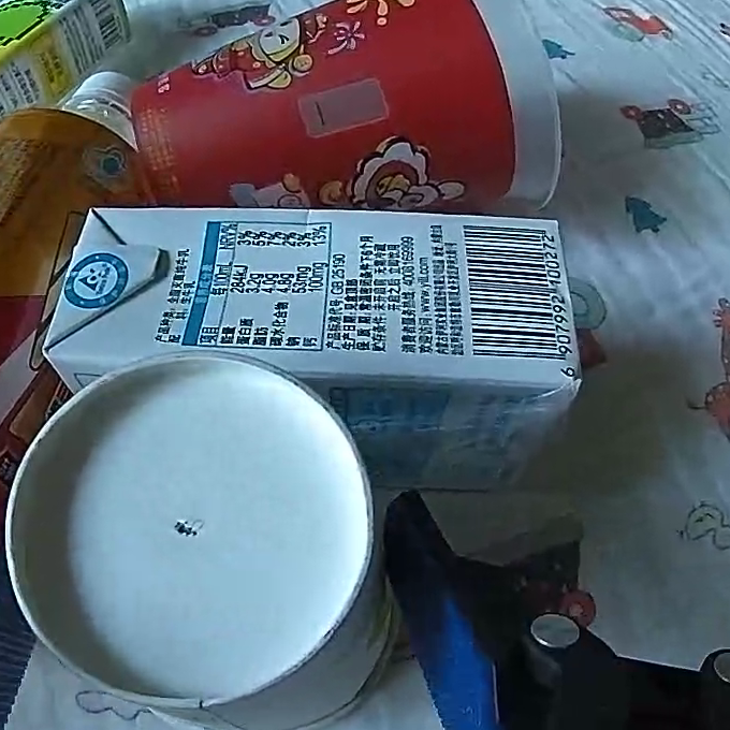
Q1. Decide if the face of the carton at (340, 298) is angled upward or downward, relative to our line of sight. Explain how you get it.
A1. Normal (right, down, forward): x=0.01, y=-0.49, z=-0.87
Result: up

